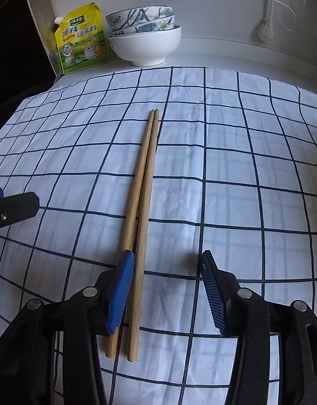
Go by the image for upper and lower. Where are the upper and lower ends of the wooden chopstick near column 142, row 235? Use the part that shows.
column 158, row 109 and column 133, row 361

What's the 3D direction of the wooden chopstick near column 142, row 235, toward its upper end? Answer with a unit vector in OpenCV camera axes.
(0.07, -0.88, 0.48)

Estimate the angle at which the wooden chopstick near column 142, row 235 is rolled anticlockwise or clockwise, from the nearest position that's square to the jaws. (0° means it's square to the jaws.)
4 degrees clockwise

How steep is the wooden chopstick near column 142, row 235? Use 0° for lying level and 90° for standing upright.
0 degrees

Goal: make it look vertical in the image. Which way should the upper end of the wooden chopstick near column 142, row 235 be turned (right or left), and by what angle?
Turn it 6 degrees left

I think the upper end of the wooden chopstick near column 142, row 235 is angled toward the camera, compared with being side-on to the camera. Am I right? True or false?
False

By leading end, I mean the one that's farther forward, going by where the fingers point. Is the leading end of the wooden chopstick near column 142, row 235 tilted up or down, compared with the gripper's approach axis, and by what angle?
49 degrees up

